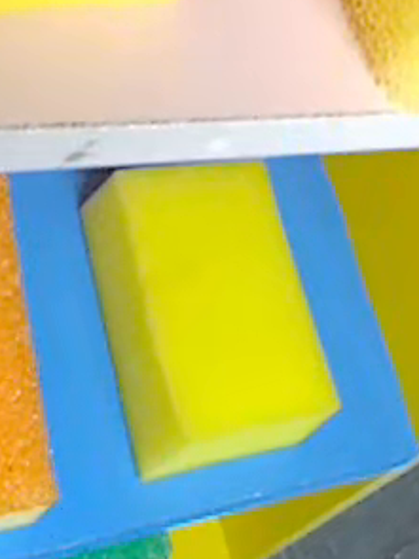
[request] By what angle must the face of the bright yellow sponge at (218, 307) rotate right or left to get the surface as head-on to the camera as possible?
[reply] turn it left by 34°
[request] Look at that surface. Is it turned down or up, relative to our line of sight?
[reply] up
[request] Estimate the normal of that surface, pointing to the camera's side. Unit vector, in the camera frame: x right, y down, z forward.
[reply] [0.52, -0.38, -0.76]
